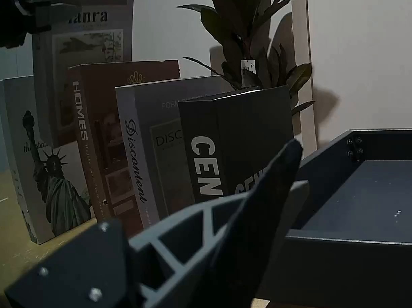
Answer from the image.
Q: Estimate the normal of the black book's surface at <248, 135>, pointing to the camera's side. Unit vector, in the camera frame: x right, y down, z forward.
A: x=0.76, y=0.02, z=-0.65
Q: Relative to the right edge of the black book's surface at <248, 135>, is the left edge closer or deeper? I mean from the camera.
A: closer
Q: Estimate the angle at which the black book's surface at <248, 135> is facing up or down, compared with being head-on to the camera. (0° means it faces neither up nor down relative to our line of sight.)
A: 0°
